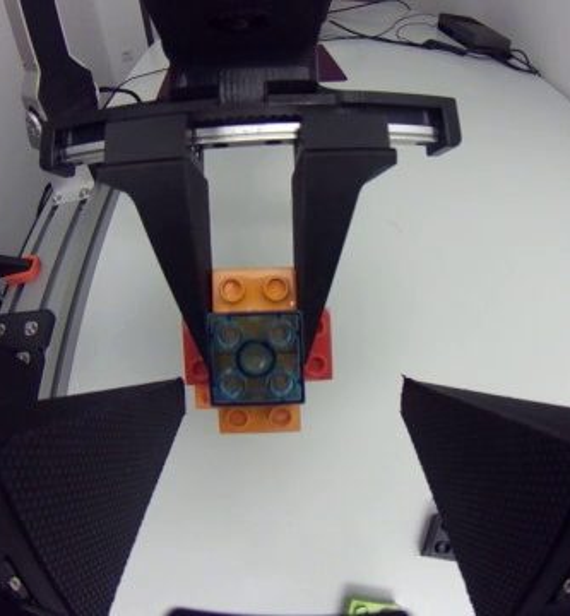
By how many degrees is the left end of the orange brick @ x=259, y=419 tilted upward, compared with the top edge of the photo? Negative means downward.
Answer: -2
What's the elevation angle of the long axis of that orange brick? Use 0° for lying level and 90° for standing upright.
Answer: 8°
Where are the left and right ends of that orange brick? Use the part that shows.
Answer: x=219, y=419 and x=299, y=417
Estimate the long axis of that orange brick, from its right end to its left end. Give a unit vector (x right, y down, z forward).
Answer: x=-0.99, y=0.01, z=-0.11
